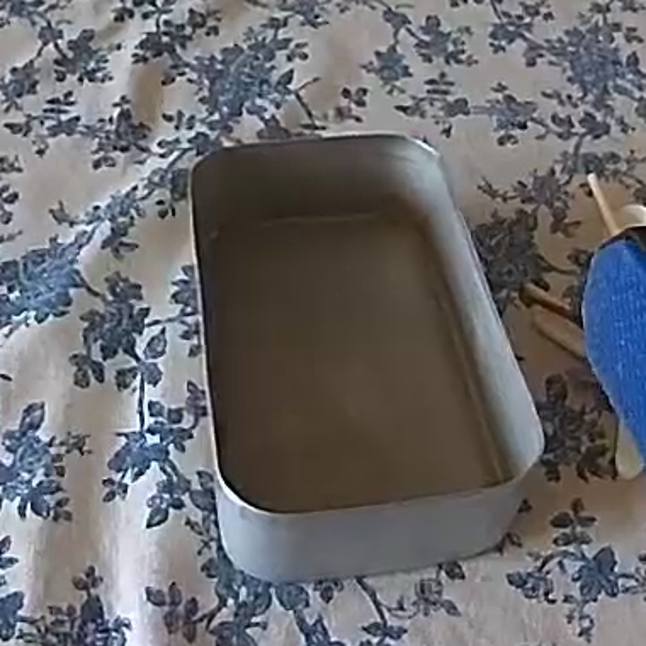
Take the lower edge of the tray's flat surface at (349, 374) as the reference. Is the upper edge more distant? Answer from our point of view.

Yes.

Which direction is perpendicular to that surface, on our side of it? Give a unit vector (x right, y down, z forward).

(0.05, -0.64, -0.76)

